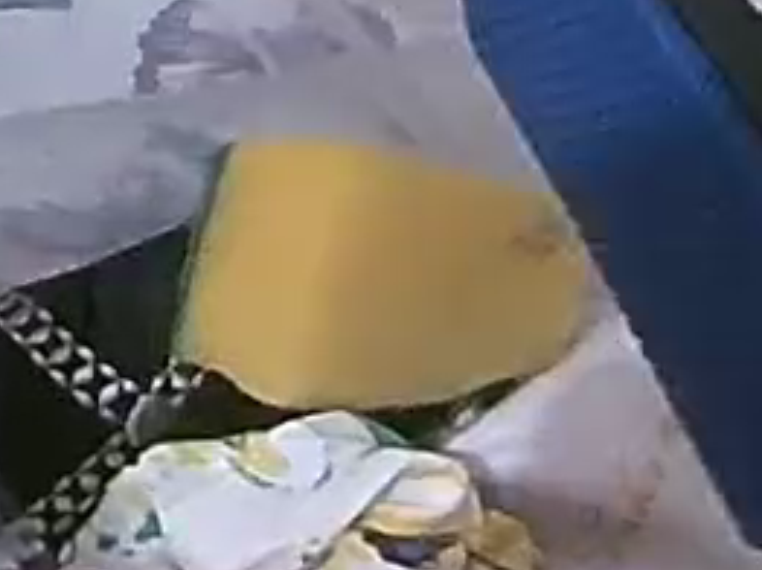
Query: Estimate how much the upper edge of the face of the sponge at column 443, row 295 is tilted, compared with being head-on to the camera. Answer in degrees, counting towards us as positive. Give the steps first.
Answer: Normal (right, down, forward): x=0.71, y=0.05, z=-0.70
Result: 4
